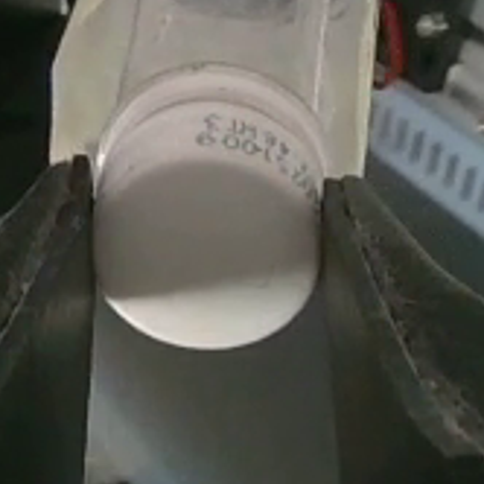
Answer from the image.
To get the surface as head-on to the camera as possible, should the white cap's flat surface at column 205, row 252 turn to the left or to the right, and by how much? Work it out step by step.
Normal (right, down, forward): [-0.04, 0.50, -0.86]
Result: turn it right by 4 degrees
